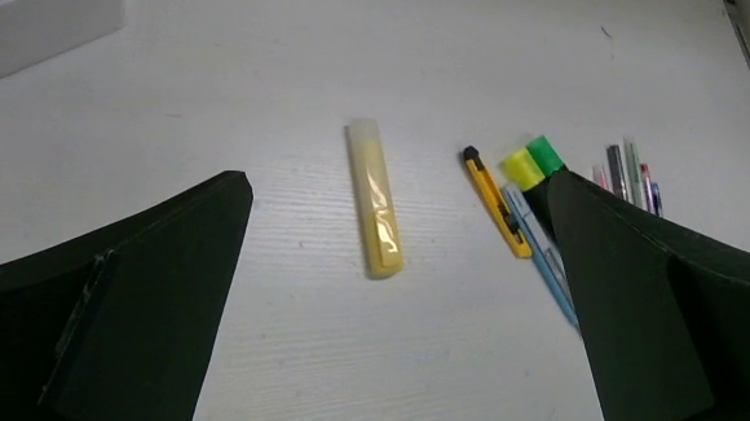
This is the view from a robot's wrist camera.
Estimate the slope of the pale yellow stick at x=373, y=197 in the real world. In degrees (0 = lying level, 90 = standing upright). 3°
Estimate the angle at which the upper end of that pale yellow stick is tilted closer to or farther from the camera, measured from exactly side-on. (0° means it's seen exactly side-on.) 16° farther
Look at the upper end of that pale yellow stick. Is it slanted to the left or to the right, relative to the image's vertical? Left
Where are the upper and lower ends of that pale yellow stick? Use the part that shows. x=360, y=118 and x=387, y=278
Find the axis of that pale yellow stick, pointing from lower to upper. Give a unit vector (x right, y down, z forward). (-0.17, -0.95, 0.25)
